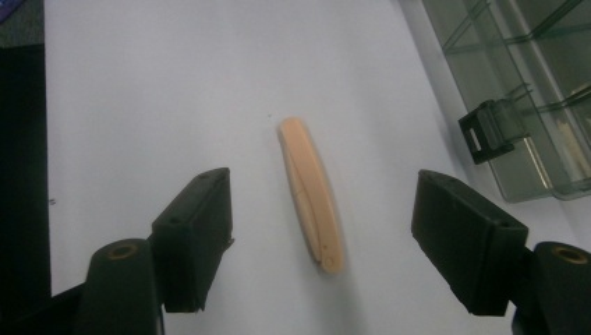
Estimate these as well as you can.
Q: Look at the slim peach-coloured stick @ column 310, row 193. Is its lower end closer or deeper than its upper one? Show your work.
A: Ends: lower column 333, row 273; upper column 288, row 117
Axis, upper to lower (right, down, forward): [0.27, 0.94, -0.23]
Result: closer
